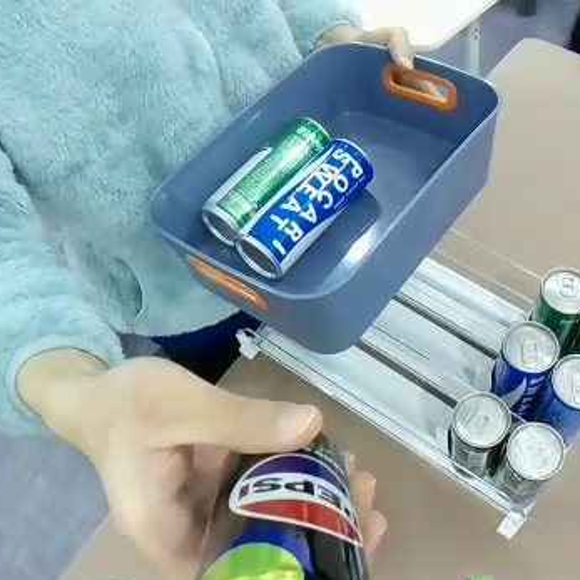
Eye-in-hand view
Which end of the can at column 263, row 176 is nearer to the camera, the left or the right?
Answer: the left end
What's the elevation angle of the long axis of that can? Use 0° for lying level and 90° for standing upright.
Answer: 0°
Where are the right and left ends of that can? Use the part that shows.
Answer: column 320, row 124 and column 208, row 229
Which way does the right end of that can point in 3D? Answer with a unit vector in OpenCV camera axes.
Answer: (0.65, -0.70, 0.29)
